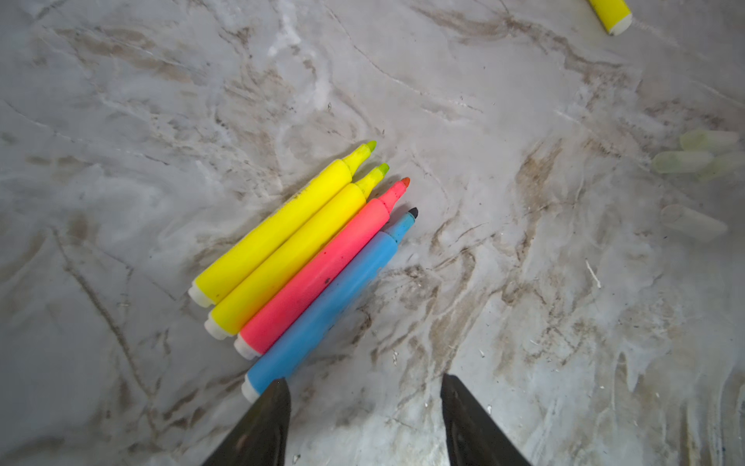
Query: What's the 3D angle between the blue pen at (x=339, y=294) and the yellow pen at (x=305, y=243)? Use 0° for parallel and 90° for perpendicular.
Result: 1 degree.
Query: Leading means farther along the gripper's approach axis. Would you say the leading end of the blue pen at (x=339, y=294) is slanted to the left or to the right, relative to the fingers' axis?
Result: To the right.
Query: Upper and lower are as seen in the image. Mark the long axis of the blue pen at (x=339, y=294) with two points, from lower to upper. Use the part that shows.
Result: (x=247, y=398) and (x=416, y=208)
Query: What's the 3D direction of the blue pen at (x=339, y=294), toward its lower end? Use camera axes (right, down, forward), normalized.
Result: [-0.67, 0.67, -0.32]
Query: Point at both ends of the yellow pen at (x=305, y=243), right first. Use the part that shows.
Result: (x=387, y=165) and (x=210, y=334)
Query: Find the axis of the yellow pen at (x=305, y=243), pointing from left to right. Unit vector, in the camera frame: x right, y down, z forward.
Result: [0.68, -0.66, 0.33]
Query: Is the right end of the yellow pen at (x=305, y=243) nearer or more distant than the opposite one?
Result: More distant.
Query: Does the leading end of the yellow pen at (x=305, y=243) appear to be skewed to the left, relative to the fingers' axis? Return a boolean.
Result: False
